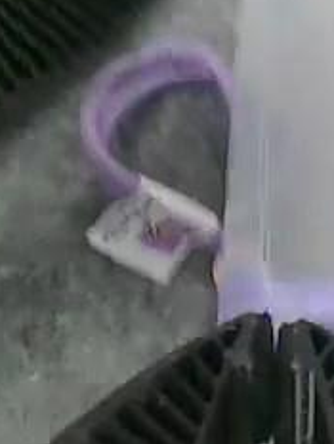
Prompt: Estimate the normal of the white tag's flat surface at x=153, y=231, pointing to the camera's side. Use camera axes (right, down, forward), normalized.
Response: x=0.02, y=-0.15, z=-0.99

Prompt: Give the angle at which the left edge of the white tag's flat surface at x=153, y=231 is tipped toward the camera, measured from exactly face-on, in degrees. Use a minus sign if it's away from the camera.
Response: 0

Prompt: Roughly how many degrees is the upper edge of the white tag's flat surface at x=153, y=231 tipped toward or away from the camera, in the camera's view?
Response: 8 degrees away from the camera

